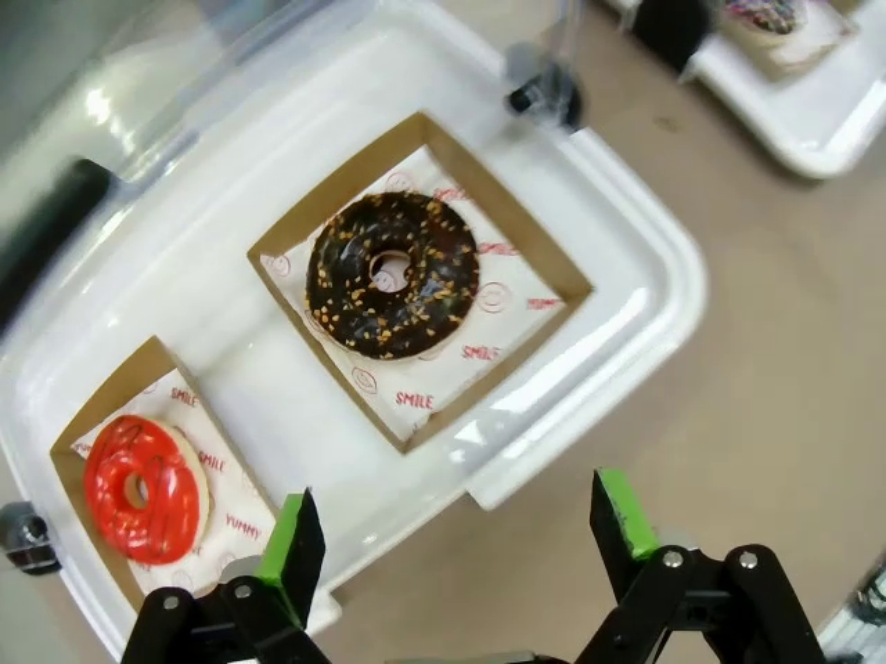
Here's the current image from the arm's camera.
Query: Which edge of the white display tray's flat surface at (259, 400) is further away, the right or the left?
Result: Left
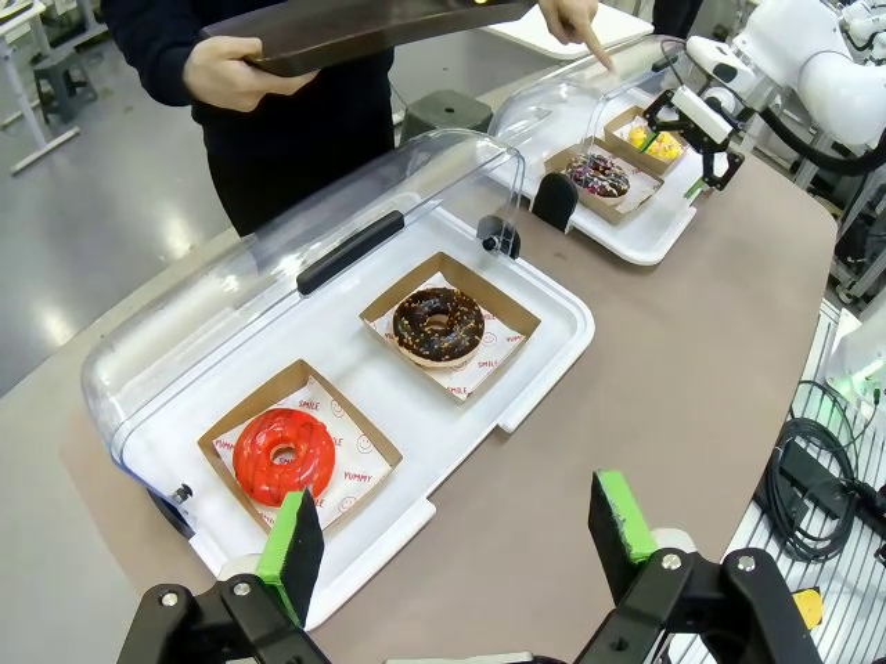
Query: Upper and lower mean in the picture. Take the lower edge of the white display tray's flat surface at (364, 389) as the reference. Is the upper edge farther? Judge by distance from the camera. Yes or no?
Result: Yes
